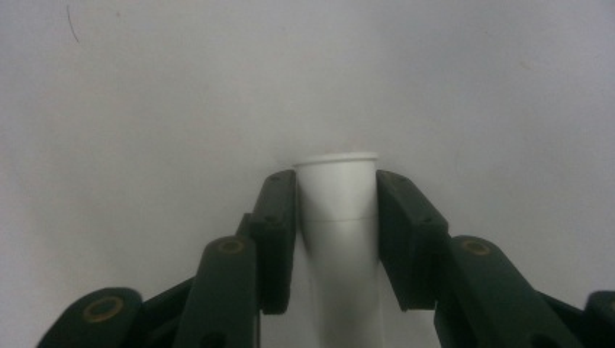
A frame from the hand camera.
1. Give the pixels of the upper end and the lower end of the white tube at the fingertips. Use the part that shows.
(334, 155) and (346, 347)
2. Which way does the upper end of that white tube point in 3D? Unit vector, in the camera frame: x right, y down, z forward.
[-0.07, -1.00, -0.05]
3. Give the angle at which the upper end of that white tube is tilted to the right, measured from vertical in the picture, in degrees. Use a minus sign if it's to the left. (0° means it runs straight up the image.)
-4
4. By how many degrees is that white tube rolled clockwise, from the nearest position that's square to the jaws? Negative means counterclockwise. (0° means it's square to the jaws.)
-4
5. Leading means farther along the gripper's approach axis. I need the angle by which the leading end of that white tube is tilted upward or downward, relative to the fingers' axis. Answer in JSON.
{"direction": "up", "degrees": 75}
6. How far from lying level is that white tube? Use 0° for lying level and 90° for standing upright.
5°
